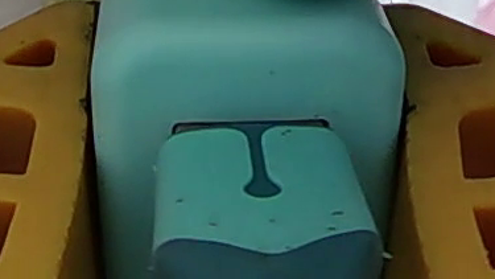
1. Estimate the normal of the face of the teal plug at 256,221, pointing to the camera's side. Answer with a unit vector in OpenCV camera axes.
(0.02, -0.67, -0.74)
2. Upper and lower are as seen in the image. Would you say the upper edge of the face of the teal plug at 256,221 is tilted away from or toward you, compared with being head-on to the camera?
Away.
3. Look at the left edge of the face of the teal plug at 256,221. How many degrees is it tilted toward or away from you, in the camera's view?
2 degrees toward.
